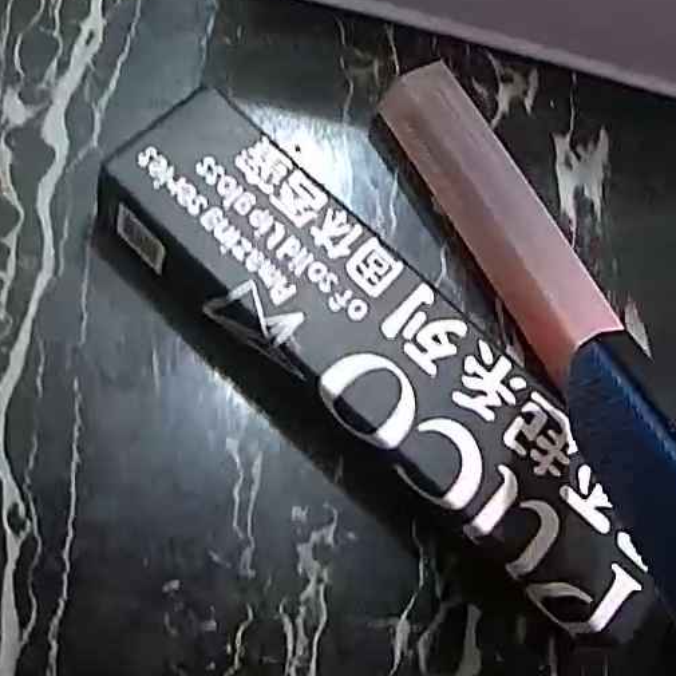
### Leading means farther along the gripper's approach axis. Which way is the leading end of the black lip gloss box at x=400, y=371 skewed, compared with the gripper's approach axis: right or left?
Left

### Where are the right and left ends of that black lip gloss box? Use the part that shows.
x=657, y=609 and x=147, y=121

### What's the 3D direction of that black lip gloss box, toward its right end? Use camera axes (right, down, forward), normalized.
(0.71, 0.70, 0.03)

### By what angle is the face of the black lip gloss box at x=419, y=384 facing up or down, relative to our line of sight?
12 degrees up

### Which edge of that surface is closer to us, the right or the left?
The left edge

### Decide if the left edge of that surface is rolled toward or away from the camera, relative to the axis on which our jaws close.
Toward the camera

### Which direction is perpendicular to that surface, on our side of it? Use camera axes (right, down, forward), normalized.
(0.29, -0.24, -0.93)

